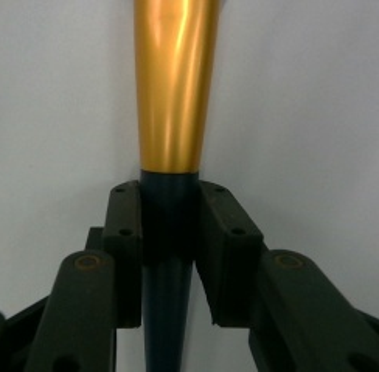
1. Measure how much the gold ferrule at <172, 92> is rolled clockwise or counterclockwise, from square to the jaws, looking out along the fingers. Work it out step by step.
Ends: upper <174, 0>; lower <170, 173>
Axis, lower to upper (right, down, forward): (0.04, -0.95, -0.30)
Fingers: (-0.14, -0.30, 0.94)
Result: 0 deg.
